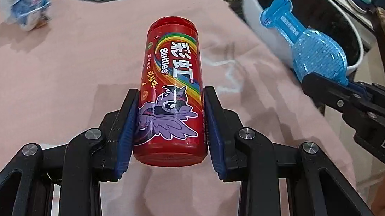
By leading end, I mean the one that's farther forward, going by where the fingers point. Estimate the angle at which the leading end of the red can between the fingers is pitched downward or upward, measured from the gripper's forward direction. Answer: up by 30°
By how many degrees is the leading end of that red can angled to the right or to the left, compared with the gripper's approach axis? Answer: right by 2°
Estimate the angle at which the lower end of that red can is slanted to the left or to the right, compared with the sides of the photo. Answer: left by 2°
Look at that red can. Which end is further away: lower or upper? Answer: upper
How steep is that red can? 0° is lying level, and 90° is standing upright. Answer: 3°
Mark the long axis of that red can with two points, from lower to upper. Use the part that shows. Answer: [167, 166] and [172, 16]
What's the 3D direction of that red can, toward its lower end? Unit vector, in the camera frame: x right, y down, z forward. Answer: (0.03, 0.89, -0.45)
